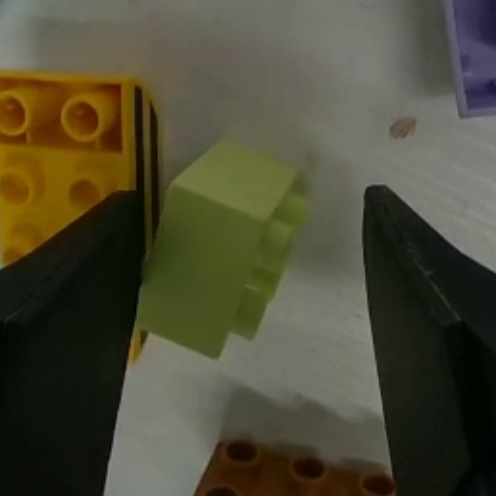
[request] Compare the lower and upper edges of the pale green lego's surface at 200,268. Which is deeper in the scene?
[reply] the lower edge
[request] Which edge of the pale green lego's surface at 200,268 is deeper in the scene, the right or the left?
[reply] the left edge
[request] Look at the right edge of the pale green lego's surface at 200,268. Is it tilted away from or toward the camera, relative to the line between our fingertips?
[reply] toward the camera
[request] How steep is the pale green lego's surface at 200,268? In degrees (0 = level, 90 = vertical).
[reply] 3°
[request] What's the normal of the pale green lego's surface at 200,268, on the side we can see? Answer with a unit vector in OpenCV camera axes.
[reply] x=-0.21, y=0.36, z=-0.91
